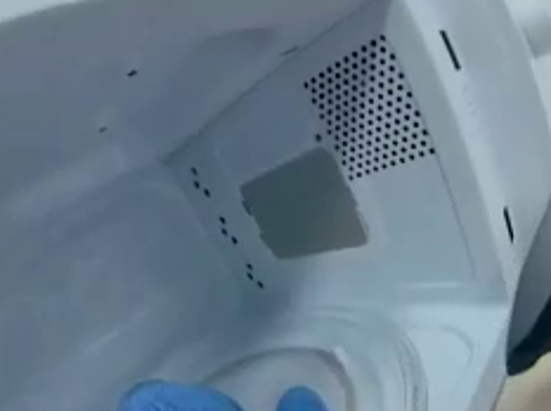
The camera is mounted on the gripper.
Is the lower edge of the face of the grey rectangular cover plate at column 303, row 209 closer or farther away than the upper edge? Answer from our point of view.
farther away
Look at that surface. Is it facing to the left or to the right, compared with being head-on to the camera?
left
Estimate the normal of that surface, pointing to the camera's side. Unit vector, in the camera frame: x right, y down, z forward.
x=-0.64, y=0.41, z=-0.65
